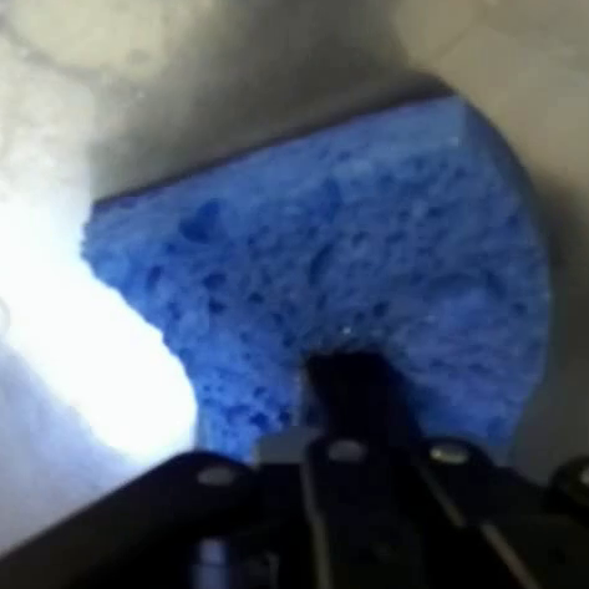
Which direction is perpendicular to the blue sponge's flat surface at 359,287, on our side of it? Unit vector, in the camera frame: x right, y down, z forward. [0.10, 0.43, -0.90]
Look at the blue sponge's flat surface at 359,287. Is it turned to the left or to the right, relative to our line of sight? To the right.
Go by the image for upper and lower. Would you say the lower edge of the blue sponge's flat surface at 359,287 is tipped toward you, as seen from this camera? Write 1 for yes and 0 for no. 0
